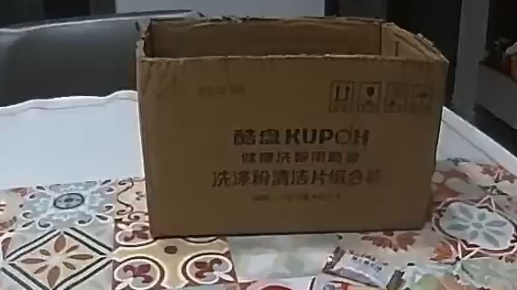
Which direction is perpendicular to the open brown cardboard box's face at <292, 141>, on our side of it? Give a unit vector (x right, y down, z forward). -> (0.11, 0.42, -0.90)
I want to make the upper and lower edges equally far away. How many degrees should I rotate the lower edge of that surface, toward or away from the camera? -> Turn it toward the camera by 25 degrees
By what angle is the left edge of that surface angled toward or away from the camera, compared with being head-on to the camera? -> Toward by 10 degrees
